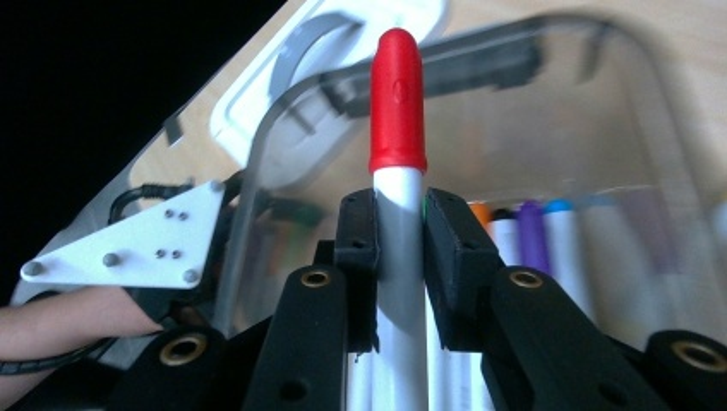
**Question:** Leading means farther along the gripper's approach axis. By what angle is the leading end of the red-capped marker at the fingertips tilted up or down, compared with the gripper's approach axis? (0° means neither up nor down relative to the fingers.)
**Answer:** up by 59 deg

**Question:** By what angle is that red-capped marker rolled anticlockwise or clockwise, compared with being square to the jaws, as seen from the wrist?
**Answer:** clockwise by 2 deg

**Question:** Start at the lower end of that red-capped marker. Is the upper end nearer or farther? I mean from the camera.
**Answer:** farther

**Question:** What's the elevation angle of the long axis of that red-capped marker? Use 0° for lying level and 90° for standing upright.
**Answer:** 8 deg

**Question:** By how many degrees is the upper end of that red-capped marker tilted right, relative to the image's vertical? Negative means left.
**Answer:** 0

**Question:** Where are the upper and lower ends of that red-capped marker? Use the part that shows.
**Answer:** <397, 28> and <396, 172>

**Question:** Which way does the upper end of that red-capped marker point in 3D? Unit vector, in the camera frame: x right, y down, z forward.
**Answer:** x=0.03, y=-0.97, z=0.23

